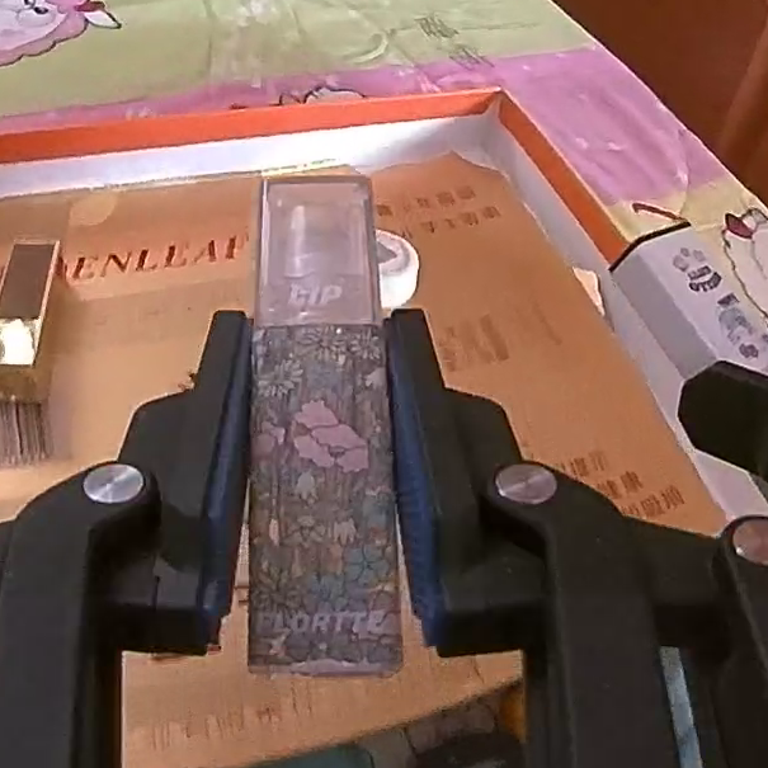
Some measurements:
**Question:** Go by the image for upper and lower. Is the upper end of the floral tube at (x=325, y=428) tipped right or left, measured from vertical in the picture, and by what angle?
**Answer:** 1 deg left.

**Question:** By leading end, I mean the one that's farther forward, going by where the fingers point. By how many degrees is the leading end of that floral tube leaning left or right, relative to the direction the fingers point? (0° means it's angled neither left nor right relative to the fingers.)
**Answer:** 1 deg left.

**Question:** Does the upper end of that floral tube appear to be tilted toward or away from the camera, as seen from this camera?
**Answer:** Away.

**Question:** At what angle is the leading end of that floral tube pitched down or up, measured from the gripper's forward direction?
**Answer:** 36 deg up.

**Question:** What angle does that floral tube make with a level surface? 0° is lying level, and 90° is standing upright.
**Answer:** 16 deg.

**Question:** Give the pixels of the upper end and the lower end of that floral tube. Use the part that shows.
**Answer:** (x=321, y=175) and (x=329, y=677)

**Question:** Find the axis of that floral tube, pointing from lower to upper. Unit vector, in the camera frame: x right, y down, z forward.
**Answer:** (-0.05, -0.94, 0.34)

